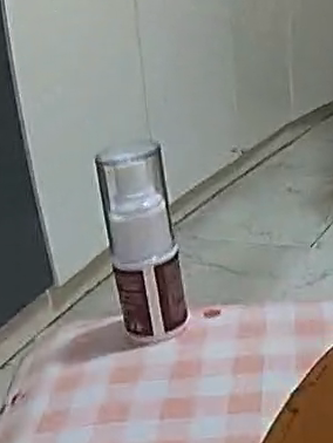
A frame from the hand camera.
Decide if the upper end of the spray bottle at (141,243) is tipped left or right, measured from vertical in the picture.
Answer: left
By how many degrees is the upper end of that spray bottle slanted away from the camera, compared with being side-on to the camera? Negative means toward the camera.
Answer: -14
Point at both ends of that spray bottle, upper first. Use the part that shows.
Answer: (124,149) and (160,337)
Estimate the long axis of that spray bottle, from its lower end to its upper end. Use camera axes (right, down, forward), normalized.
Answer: x=-0.18, y=-0.96, z=-0.22
